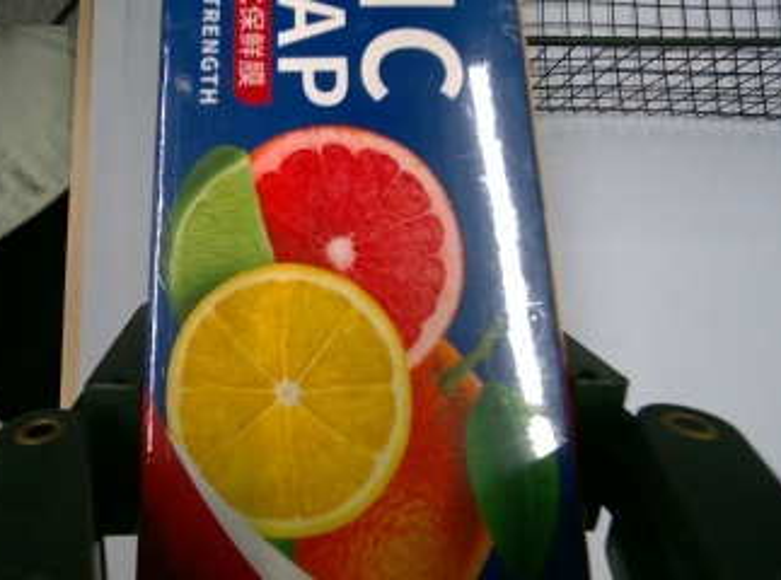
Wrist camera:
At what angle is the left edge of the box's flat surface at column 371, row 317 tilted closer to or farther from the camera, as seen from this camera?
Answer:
Closer to the camera by 7°.
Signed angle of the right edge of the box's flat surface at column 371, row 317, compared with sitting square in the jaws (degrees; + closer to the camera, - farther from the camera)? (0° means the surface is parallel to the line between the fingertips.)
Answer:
3
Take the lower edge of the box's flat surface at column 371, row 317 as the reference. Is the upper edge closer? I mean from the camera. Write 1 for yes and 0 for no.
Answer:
0
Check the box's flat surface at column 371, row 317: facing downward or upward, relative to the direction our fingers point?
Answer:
Upward.
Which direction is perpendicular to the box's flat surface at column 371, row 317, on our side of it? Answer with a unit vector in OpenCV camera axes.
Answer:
(0.16, -0.21, -0.96)
